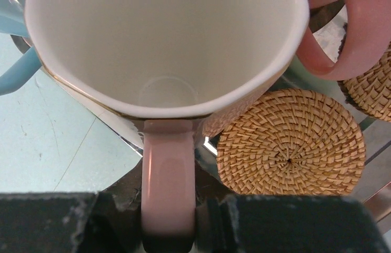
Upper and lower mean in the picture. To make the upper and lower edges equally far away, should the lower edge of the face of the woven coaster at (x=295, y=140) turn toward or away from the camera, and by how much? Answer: turn it 14 degrees toward the camera
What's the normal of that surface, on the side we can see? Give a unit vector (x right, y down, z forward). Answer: (-0.07, 0.18, -0.98)
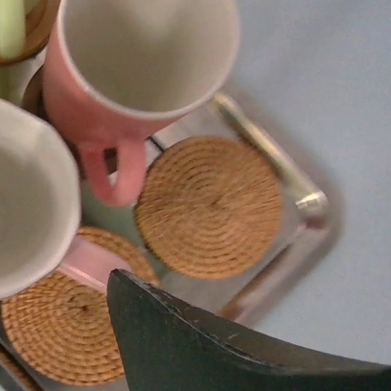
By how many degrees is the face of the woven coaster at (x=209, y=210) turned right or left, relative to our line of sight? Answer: 29 degrees right
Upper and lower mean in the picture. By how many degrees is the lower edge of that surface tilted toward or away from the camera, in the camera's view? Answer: 6 degrees toward
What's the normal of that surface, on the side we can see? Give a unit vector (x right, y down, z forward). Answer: (0.45, -0.13, -0.88)
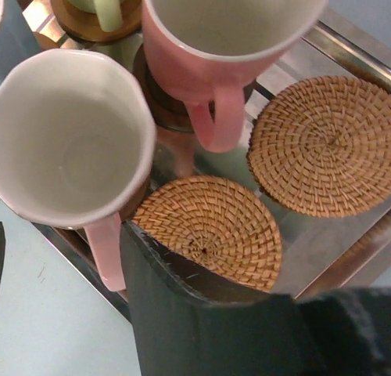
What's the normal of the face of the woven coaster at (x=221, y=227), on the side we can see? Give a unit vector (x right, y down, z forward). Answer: (0.17, -0.07, -0.98)
